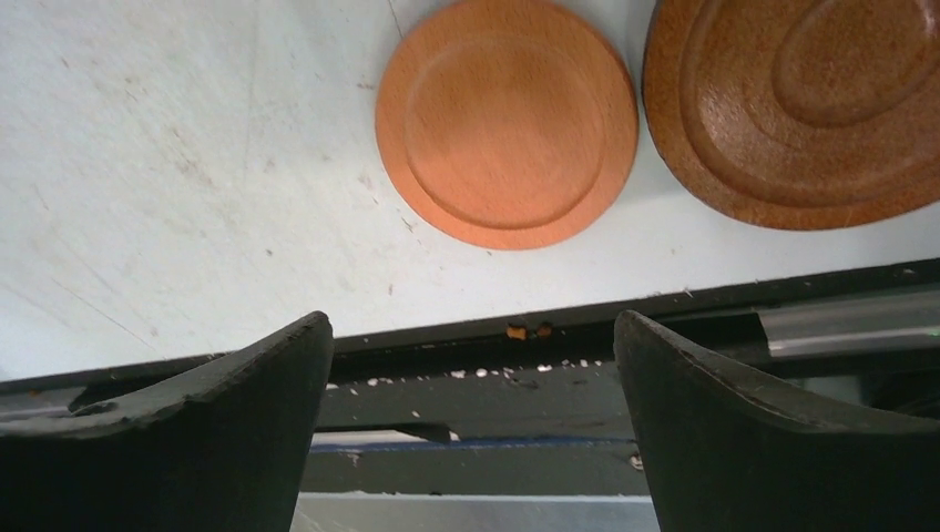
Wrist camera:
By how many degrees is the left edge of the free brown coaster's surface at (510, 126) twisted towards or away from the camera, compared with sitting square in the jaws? 10° away from the camera
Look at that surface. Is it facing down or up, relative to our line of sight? down
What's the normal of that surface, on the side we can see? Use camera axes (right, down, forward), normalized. x=-0.19, y=0.60, z=-0.78
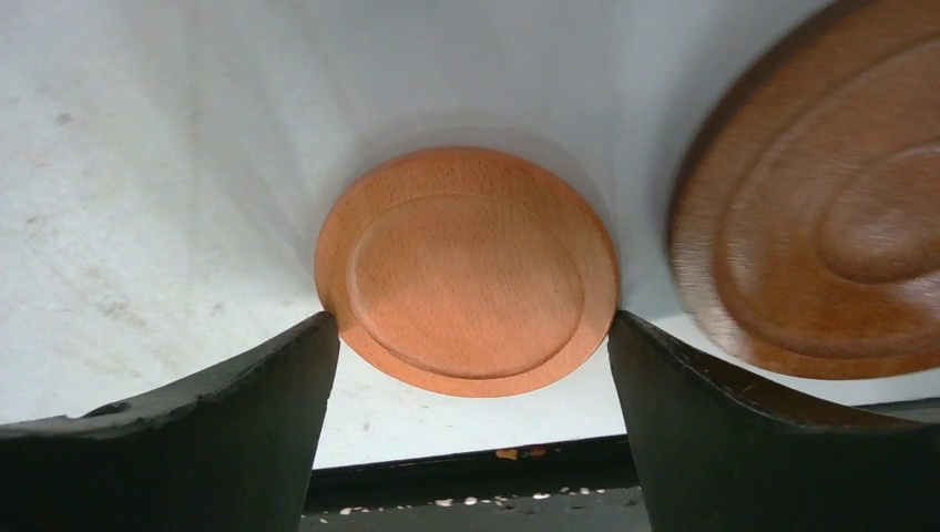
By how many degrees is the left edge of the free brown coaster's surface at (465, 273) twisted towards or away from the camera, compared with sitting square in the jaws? 4° away from the camera
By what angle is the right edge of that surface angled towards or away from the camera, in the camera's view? 7° towards the camera
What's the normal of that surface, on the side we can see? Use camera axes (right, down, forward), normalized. x=-0.09, y=0.51, z=-0.86
